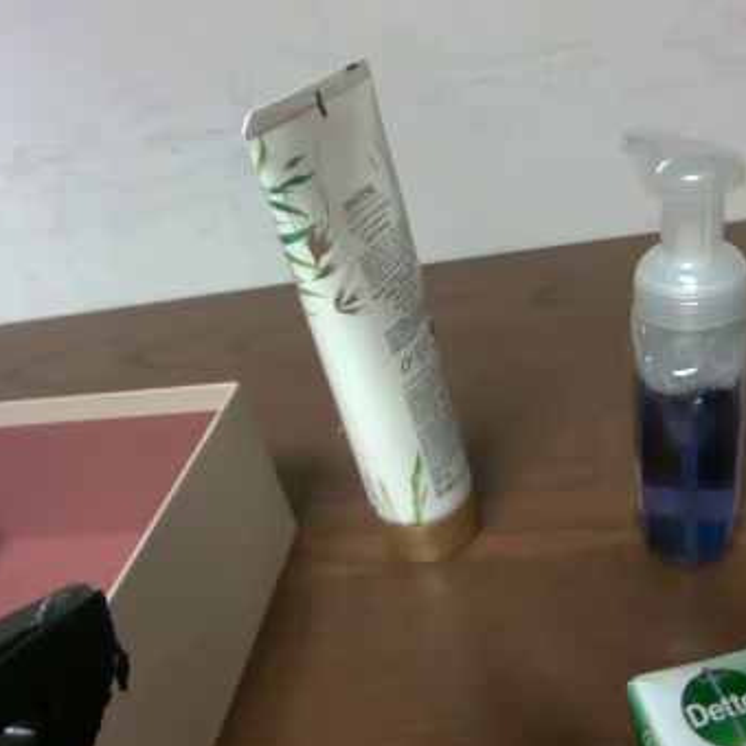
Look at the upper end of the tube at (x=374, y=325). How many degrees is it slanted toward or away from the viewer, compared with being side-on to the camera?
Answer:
Toward the viewer by 25°.
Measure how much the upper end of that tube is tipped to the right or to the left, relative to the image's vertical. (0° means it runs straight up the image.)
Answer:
To the left by 15°.
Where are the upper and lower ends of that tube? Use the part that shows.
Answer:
(x=308, y=74) and (x=435, y=559)
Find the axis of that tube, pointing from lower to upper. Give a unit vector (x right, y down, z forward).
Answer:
x=-0.23, y=-0.87, z=-0.44
